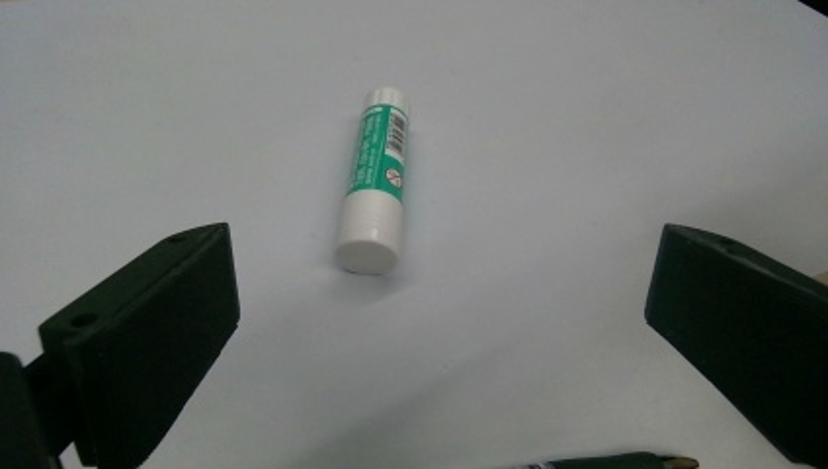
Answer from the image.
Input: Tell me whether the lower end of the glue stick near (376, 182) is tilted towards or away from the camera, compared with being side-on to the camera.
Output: towards
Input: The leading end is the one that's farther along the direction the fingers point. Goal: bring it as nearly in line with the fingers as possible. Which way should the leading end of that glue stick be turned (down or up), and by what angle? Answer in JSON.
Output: {"turn": "down", "degrees": 39}
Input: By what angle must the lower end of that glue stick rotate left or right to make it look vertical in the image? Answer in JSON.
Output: {"turn": "right", "degrees": 8}
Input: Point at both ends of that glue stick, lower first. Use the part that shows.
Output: (363, 273) and (389, 88)
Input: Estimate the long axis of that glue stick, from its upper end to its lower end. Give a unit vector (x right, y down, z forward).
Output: [-0.06, 0.83, -0.56]
